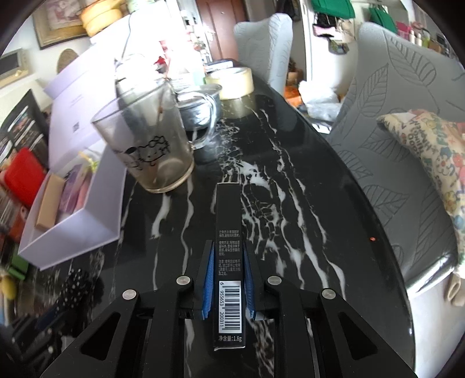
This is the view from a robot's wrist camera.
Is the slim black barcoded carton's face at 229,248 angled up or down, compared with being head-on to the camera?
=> up
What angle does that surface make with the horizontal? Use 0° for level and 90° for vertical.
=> 10°
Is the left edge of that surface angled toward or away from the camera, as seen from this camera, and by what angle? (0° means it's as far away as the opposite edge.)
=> 1° away from the camera
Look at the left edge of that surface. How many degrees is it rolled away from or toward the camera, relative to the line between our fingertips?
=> 2° away from the camera
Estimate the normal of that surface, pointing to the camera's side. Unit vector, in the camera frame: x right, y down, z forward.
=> [-0.01, -0.62, -0.78]
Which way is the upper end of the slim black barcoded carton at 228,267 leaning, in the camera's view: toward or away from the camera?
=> away from the camera
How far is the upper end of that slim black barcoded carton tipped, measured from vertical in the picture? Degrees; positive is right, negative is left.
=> -1
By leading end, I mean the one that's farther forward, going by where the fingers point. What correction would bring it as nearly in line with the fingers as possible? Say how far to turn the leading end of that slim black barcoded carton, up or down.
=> turn it 39° down
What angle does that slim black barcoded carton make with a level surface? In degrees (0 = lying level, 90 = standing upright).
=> 1°
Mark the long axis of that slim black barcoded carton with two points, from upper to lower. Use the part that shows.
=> 227,183 and 230,349
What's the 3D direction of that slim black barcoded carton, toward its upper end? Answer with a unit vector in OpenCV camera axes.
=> [-0.03, -0.78, 0.63]
